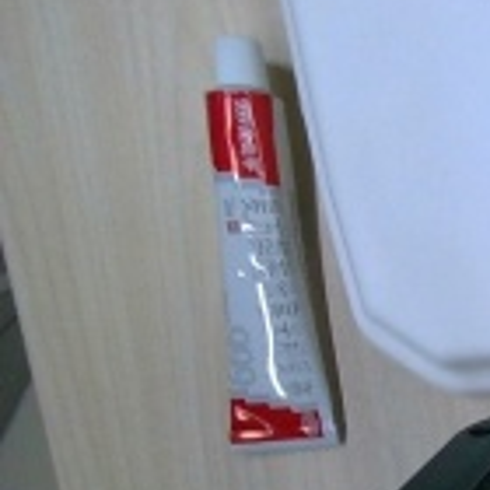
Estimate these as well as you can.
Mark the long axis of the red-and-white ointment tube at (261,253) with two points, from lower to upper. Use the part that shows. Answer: (287,448) and (233,38)
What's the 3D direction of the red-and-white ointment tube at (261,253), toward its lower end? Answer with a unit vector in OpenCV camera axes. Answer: (0.07, 1.00, -0.05)
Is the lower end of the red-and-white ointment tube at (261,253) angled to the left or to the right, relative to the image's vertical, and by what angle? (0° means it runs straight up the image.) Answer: to the right by 7°
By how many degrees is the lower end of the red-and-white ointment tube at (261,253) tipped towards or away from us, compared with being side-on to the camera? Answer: towards us by 2°
